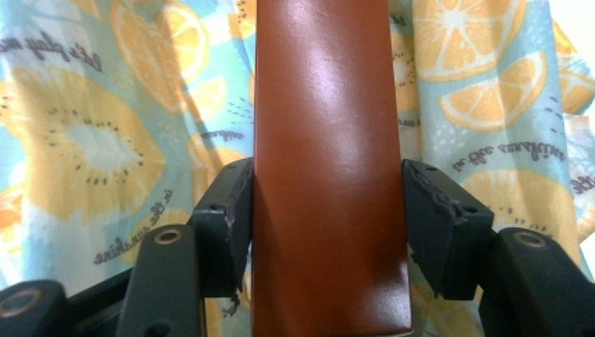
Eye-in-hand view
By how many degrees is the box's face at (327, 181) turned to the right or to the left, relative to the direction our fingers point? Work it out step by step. Normal (right, down, forward): x=0.04, y=-0.21, z=-0.98
Fingers: x=-0.01, y=-0.31, z=0.95
Result: 2° right
